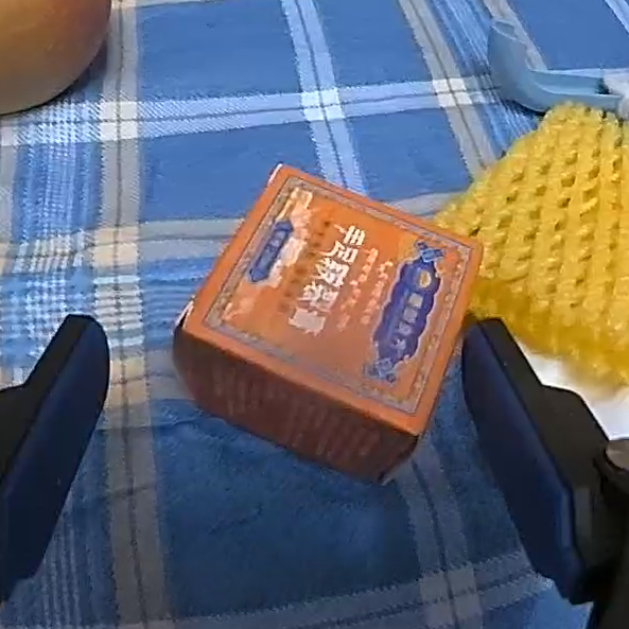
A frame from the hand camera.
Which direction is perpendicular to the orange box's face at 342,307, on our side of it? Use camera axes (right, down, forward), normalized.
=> x=0.12, y=-0.41, z=-0.90
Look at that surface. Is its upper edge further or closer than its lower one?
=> further
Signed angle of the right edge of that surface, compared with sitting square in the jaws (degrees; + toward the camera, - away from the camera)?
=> -4
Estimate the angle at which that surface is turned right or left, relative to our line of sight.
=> right by 10°
